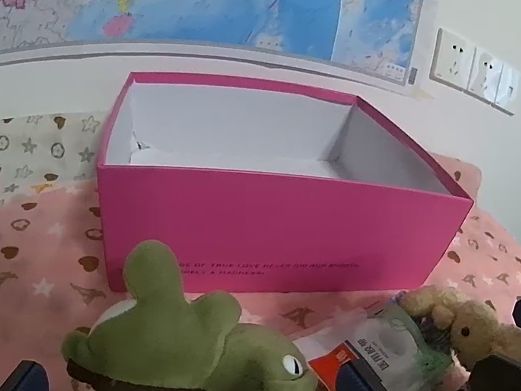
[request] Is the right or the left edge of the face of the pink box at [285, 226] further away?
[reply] Right
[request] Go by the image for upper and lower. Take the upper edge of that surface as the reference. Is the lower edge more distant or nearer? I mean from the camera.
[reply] More distant
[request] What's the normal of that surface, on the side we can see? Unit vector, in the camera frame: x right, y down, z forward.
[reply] [0.21, 0.55, -0.81]
